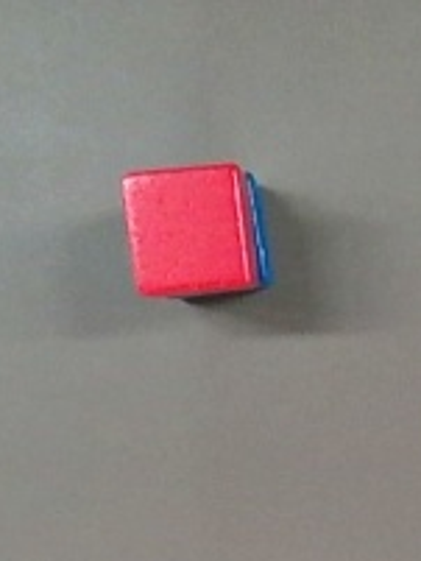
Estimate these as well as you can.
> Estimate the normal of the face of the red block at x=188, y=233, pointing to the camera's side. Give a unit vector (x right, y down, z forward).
x=-0.16, y=0.14, z=-0.98
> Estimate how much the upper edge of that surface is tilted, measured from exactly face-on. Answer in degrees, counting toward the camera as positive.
6
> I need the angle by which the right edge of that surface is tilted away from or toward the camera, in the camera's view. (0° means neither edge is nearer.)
Toward the camera by 10 deg
